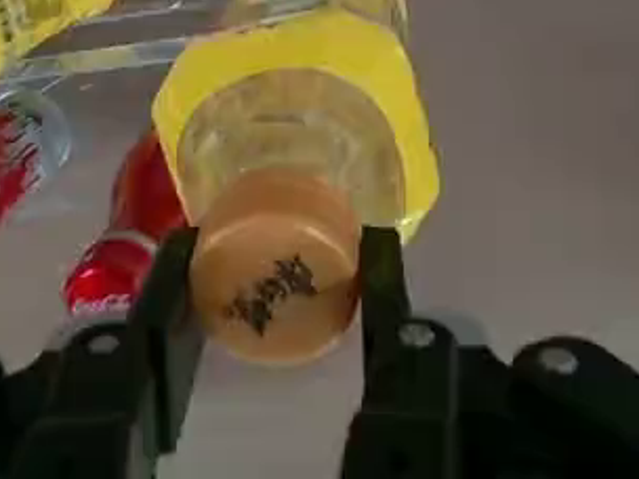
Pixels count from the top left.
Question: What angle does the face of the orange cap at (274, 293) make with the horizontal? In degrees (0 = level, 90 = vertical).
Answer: 9 degrees

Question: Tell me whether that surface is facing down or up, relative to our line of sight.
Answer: down

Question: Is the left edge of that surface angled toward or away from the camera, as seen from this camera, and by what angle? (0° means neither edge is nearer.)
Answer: 7 degrees away

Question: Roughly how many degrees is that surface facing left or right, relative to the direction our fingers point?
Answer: 2 degrees left

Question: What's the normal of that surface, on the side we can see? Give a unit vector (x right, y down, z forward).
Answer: [-0.05, 0.38, -0.92]

